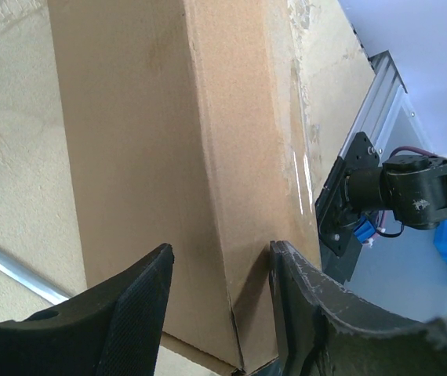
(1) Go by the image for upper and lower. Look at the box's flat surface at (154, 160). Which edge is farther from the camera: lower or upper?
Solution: lower
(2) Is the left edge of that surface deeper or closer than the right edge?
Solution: deeper
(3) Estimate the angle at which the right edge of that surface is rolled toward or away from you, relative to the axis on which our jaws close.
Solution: 48 deg toward
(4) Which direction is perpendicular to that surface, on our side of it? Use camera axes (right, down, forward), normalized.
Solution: (-0.77, 0.12, -0.63)
